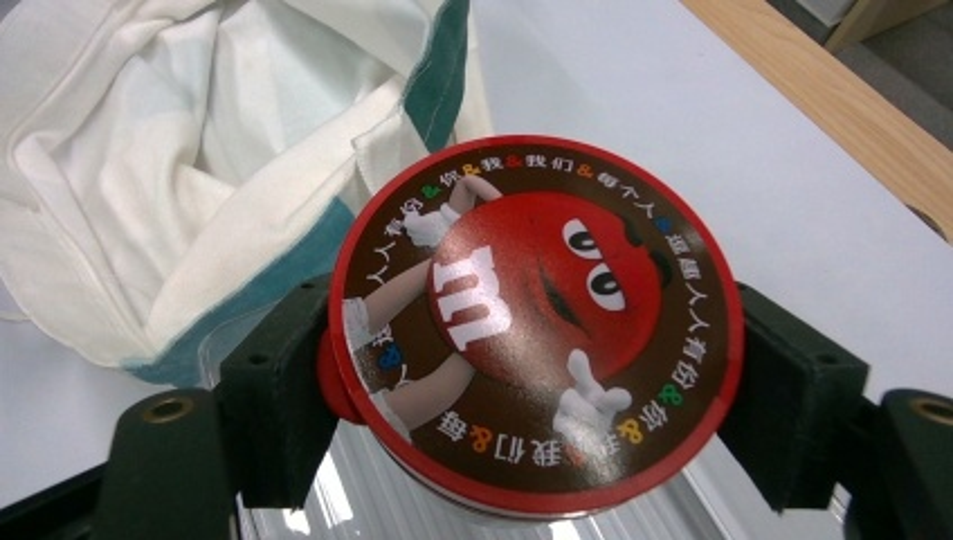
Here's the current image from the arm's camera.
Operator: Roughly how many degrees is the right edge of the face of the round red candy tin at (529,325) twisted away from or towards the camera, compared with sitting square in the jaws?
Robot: 1° away.
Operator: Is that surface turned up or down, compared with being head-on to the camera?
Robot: Up.
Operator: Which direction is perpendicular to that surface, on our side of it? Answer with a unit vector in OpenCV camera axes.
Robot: [0.02, -0.43, -0.90]
